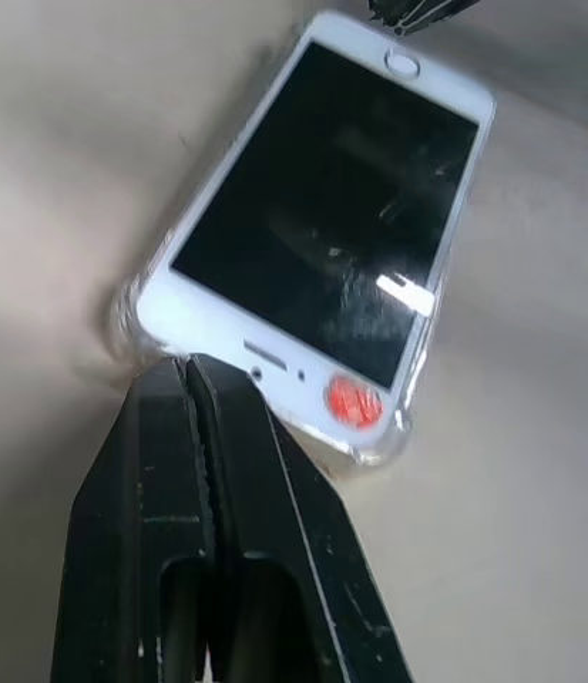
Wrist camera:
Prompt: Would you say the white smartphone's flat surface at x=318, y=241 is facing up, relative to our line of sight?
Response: yep

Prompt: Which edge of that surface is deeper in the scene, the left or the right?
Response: right

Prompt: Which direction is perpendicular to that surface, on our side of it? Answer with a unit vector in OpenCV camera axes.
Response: (0.40, -0.43, -0.81)

